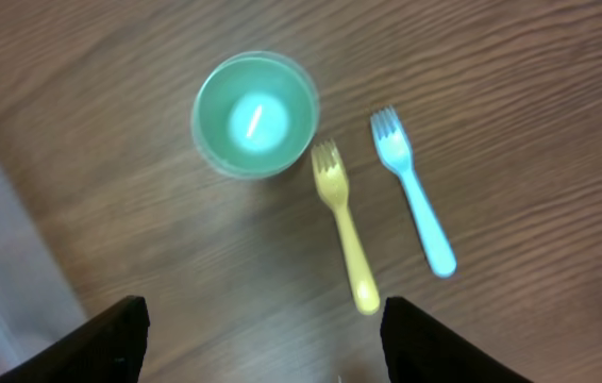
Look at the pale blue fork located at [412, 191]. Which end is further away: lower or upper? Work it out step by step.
Ends: lower [450, 276]; upper [377, 111]
Axis, upper to lower (right, down, forward): (0.42, 0.89, 0.15)
Result: lower

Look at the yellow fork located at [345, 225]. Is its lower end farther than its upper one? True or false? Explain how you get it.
Ends: lower [371, 314]; upper [320, 143]
Axis, upper to lower (right, down, forward): (0.29, 0.95, 0.14)
Result: true

